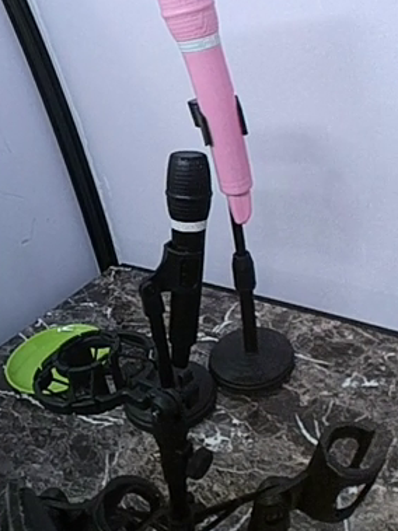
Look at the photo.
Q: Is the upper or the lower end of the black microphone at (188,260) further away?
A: lower
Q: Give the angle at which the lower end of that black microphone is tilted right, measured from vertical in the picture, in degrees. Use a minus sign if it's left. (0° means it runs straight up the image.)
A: -3
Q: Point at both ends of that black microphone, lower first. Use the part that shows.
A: (179,368) and (189,151)
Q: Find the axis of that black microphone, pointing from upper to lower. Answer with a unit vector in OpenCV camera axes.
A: x=-0.06, y=0.90, z=0.43
